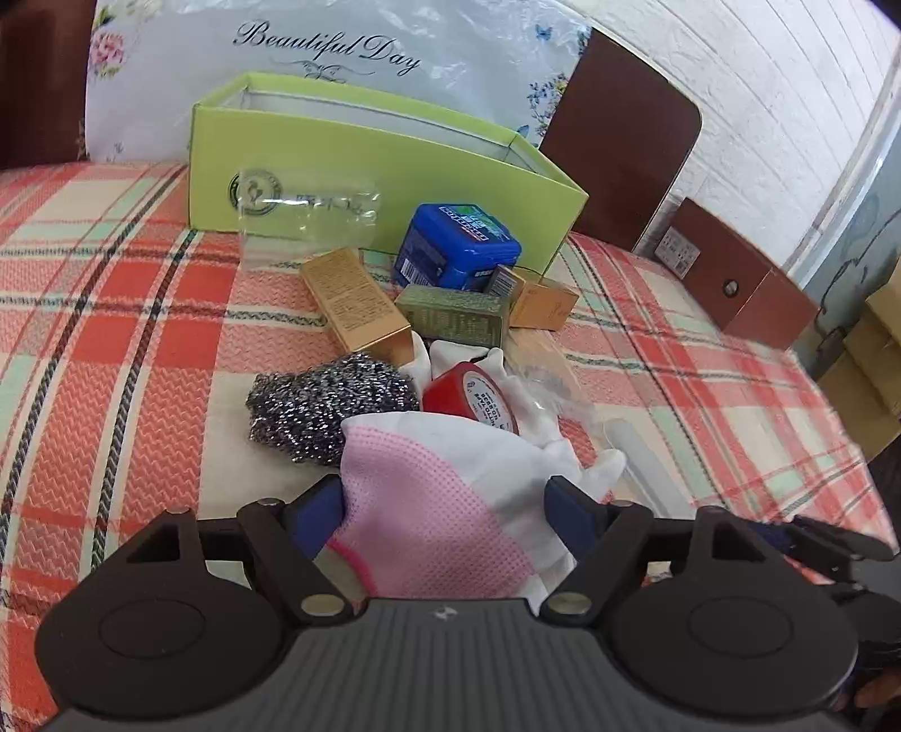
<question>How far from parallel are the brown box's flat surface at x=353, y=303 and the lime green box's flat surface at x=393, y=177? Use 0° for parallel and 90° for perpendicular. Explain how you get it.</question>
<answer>Normal (right, down, forward): (-0.02, -0.62, -0.78)
Other normal: (0.20, 0.75, -0.63)
Result: 89 deg</answer>
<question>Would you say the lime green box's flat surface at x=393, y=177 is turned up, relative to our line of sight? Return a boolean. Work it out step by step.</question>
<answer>Normal (right, down, forward): (0.20, 0.75, -0.63)
Result: false</answer>
